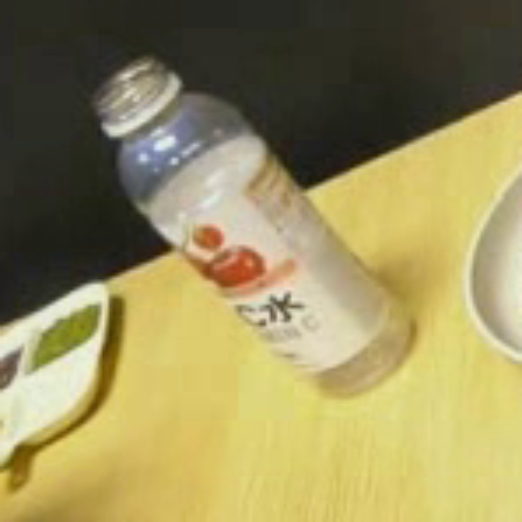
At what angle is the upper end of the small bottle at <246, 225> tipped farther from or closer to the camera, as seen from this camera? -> 17° closer
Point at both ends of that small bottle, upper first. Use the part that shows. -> <116, 71> and <383, 373>
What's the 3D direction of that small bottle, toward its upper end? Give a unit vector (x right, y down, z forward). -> [-0.59, -0.74, -0.32]
